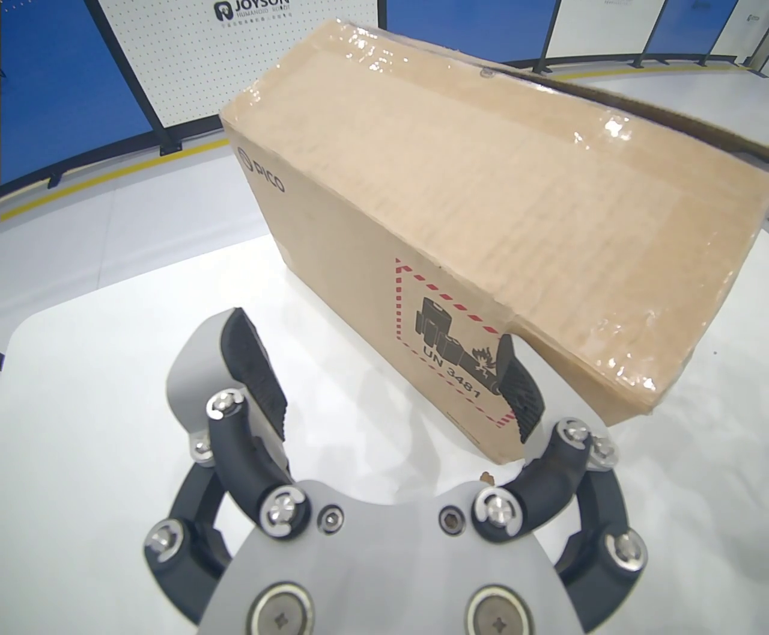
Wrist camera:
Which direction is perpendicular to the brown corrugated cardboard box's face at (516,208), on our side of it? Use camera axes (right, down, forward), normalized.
[-0.21, -0.33, -0.92]
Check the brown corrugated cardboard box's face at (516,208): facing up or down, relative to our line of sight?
up
